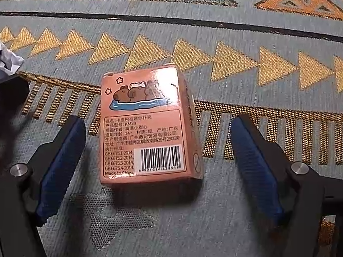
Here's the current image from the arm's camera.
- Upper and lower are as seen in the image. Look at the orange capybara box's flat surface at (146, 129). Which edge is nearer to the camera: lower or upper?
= The lower edge.
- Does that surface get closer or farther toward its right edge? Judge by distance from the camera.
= Closer.
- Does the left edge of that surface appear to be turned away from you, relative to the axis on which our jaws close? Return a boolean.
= True
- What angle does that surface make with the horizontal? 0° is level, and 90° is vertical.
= 3°.
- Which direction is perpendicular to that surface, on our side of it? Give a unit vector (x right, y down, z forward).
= [-0.13, -0.29, -0.95]
